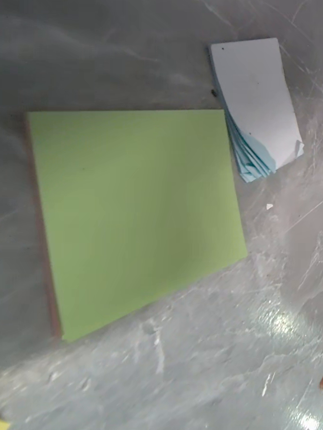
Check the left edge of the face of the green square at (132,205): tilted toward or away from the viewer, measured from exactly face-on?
toward
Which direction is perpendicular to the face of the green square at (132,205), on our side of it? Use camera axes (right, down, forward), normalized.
x=0.56, y=0.13, z=-0.82
